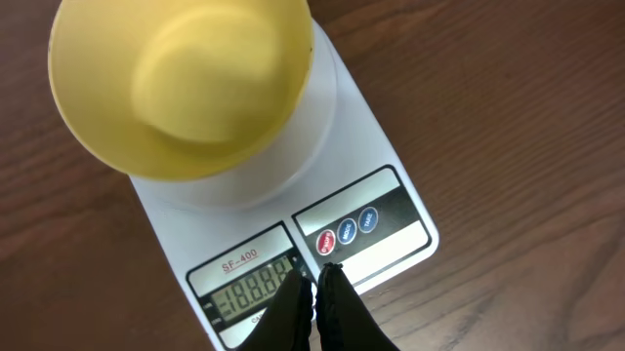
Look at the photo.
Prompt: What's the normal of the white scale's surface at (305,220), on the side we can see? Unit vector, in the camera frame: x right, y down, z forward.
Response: (-0.01, -0.03, -1.00)

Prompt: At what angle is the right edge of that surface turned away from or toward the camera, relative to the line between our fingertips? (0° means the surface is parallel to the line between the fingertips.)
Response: 0 deg.

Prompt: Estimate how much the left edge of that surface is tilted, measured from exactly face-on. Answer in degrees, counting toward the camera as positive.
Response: -2

